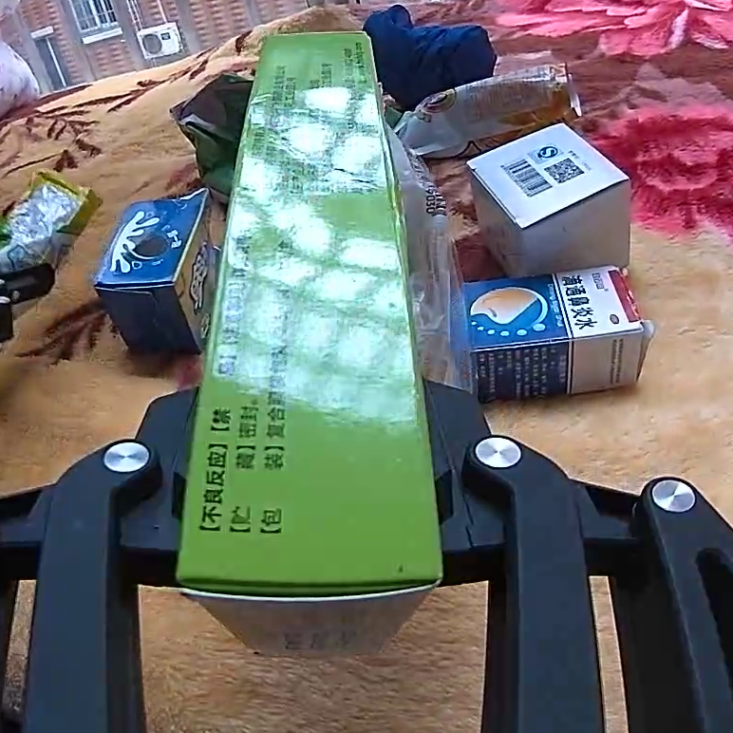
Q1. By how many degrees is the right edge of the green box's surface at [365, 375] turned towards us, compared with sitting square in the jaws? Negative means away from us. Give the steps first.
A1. Normal (right, down, forward): (-0.07, -0.49, -0.87)
Line between the fingertips: (1.00, -0.01, 0.09)
Result: 8

